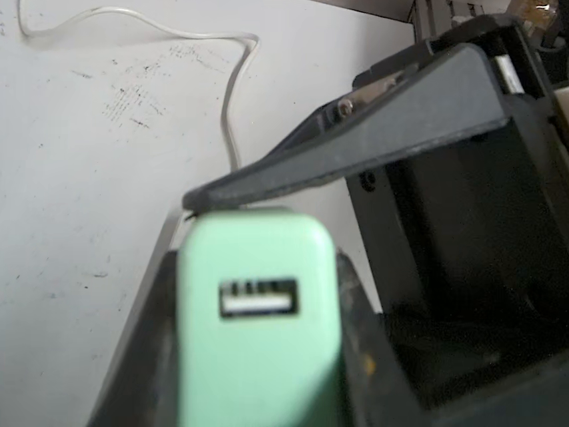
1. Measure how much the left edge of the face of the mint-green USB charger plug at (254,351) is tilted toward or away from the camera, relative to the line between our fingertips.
Toward by 1 degree.
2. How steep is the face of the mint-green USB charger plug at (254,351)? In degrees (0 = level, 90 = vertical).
34 degrees.
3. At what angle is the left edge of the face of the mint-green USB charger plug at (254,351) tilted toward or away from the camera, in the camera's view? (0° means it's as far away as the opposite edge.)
Toward by 1 degree.
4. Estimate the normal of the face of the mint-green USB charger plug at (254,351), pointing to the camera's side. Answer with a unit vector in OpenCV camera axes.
(0.09, 0.03, -1.00)
